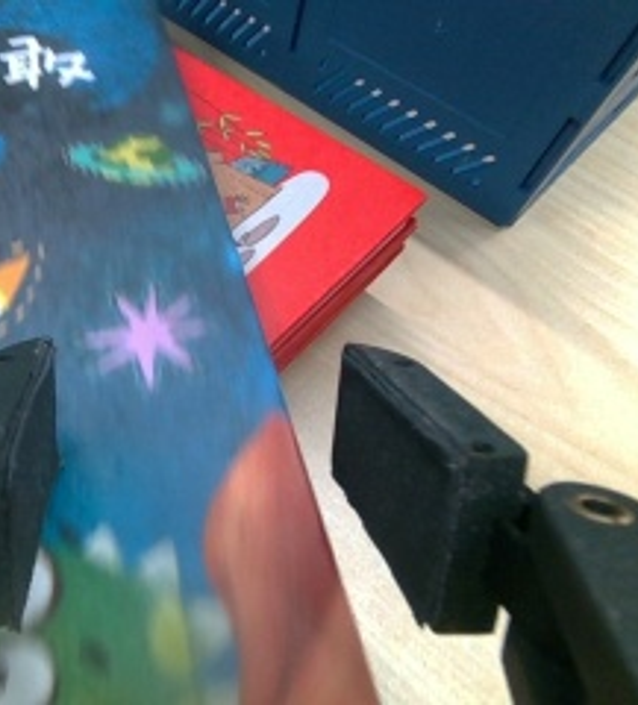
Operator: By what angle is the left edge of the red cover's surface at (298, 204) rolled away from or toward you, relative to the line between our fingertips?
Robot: away by 4 degrees
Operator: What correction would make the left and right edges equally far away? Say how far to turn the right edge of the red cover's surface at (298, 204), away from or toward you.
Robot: turn it toward me by 11 degrees
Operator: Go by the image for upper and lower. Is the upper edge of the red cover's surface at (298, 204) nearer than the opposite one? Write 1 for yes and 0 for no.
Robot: 0
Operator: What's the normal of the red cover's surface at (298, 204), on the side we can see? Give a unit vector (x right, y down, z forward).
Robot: [0.18, -0.48, -0.86]
